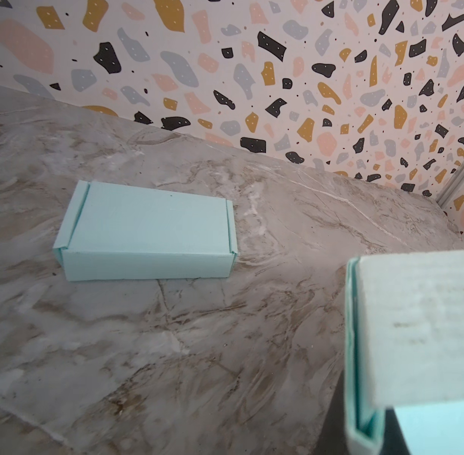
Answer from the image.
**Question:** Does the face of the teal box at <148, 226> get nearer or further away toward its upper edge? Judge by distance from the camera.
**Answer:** further away

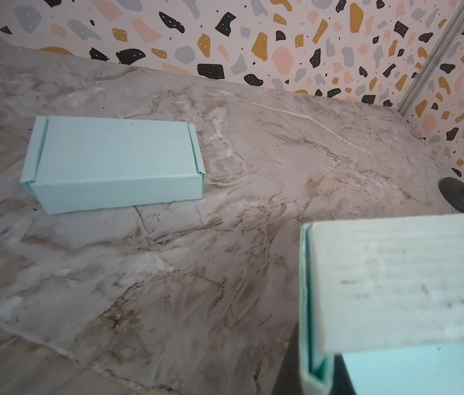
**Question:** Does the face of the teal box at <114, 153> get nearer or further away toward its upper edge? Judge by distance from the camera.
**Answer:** further away

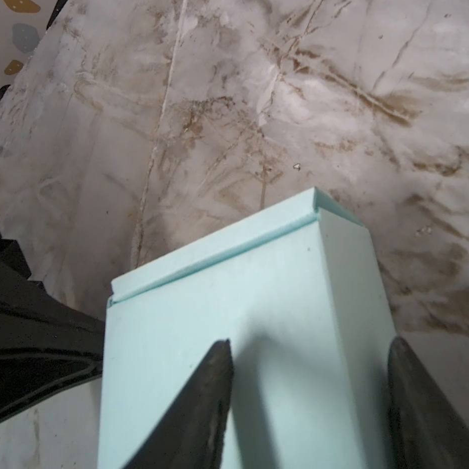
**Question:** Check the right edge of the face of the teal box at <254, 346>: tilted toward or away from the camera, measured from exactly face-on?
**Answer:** toward

